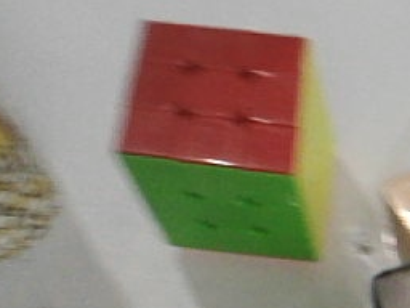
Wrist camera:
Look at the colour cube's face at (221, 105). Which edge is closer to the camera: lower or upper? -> Lower.
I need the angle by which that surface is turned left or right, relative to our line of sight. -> 13 degrees left.
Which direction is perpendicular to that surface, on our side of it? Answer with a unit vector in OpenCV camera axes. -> (-0.20, -0.57, -0.79)
